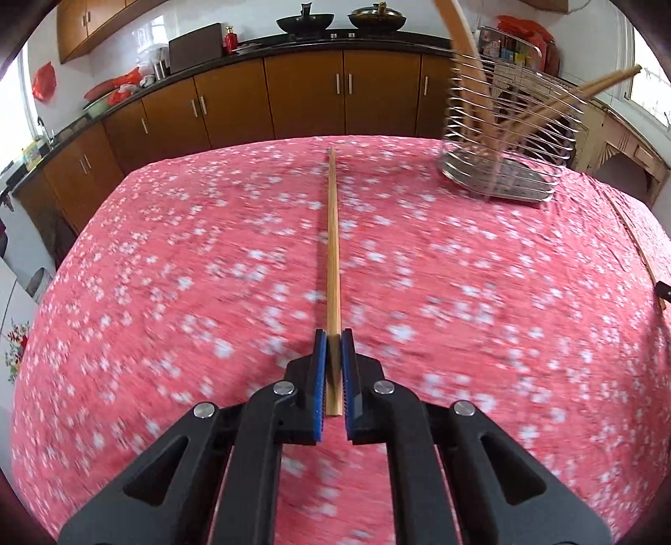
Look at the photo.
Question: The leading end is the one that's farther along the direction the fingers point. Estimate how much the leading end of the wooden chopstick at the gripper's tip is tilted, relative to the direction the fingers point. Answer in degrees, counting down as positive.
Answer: -36

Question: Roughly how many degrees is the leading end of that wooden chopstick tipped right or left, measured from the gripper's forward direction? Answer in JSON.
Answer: {"direction": "none", "degrees": 0}

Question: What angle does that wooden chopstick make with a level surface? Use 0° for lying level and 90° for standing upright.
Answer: 0°

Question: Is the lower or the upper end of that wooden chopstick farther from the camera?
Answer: upper

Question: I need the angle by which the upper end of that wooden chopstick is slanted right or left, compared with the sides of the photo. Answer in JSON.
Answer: {"direction": "left", "degrees": 1}

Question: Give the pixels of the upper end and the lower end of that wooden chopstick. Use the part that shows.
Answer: (x=332, y=148) and (x=334, y=415)

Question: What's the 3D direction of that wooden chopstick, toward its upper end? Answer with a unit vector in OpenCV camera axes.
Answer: (-0.01, -0.78, 0.62)

